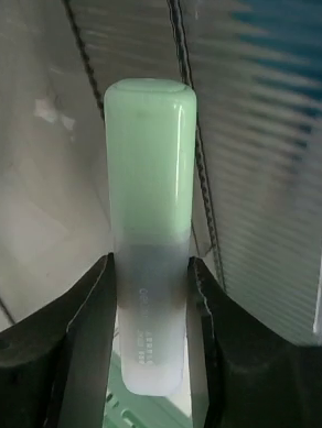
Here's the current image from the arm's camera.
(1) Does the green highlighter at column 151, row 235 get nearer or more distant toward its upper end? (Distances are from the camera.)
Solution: nearer
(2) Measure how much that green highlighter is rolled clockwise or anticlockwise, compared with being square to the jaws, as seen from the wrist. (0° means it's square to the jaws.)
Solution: anticlockwise by 1°
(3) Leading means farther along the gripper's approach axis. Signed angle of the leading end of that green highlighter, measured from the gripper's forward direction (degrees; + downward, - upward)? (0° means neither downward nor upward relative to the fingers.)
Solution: -68
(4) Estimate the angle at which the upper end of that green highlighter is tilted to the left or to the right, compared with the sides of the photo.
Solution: to the left by 2°
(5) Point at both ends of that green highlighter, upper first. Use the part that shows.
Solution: column 147, row 78 and column 155, row 396
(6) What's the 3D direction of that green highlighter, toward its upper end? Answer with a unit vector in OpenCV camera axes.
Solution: (-0.01, -0.88, -0.48)
